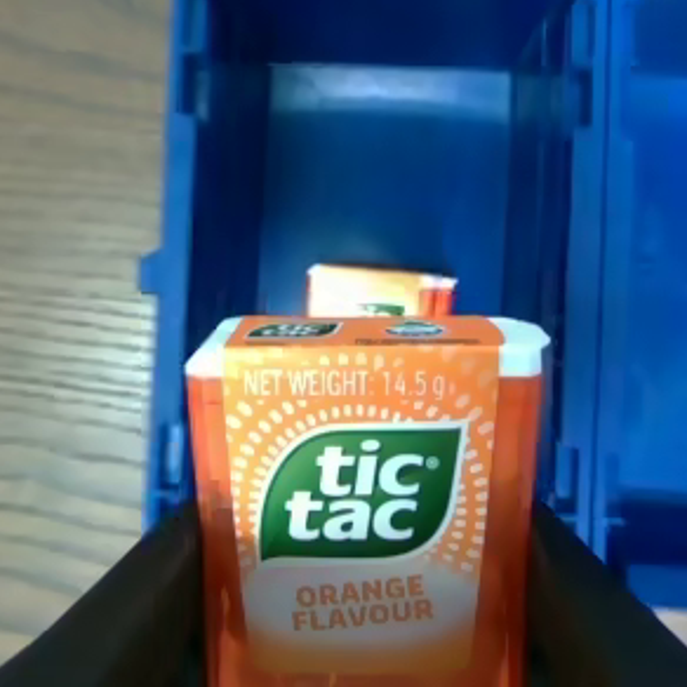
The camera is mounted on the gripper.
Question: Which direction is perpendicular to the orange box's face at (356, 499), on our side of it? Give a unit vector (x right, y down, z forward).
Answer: (-0.03, 0.22, -0.97)

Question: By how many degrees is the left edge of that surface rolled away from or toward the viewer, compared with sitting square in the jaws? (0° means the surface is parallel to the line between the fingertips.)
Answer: toward by 3 deg

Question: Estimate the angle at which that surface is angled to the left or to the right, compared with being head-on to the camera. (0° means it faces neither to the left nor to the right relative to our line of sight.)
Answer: left by 1 deg

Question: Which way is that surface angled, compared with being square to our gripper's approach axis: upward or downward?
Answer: up

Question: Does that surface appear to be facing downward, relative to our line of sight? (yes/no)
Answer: yes

